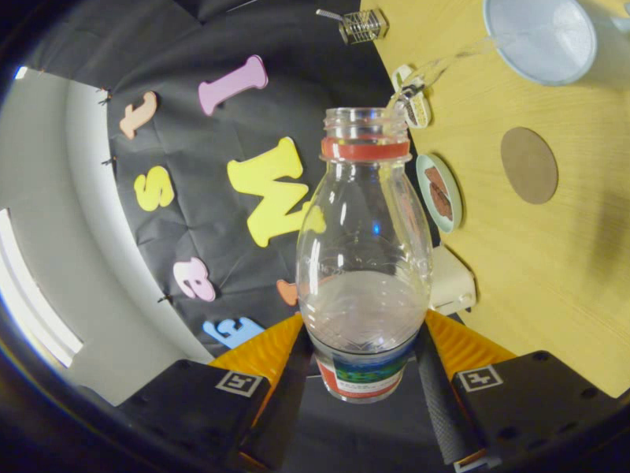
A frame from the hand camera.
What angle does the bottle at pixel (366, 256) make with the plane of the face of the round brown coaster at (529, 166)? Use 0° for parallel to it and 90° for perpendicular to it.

13°

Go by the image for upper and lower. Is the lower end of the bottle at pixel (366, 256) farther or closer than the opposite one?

farther

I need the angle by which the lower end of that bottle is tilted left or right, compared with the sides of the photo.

2° right

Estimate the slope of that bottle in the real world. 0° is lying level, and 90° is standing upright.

14°

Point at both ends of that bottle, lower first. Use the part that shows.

(369, 402) and (361, 107)

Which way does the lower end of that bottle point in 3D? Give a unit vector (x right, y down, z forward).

(0.06, 0.97, 0.22)

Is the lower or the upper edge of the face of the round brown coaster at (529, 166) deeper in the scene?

lower

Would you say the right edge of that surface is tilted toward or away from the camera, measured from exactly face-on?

toward

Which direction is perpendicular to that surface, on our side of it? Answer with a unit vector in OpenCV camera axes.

(-0.95, 0.24, 0.20)

